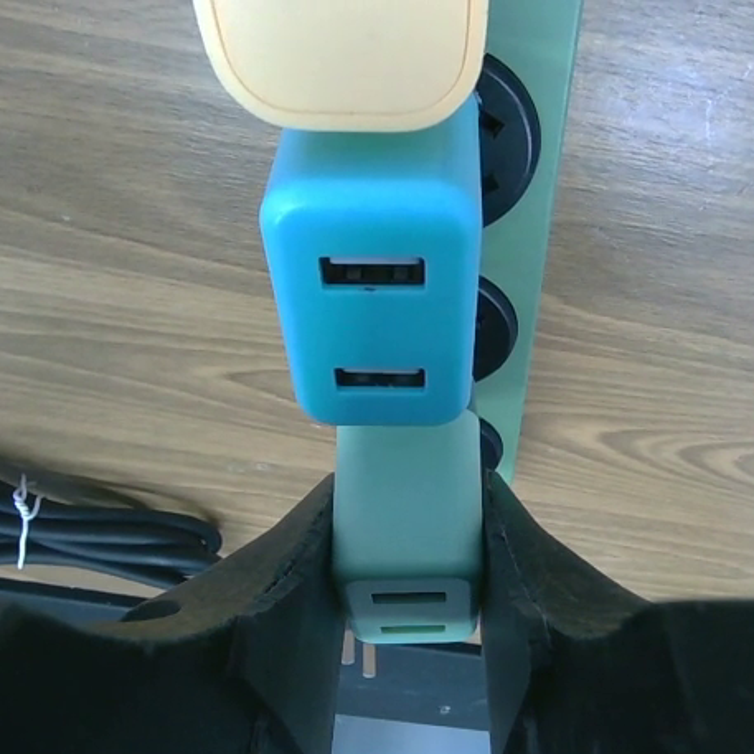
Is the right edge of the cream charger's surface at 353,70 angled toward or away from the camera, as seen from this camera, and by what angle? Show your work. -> Normal (right, down, forward): [-0.05, 0.70, -0.71]
Result: 5° toward the camera
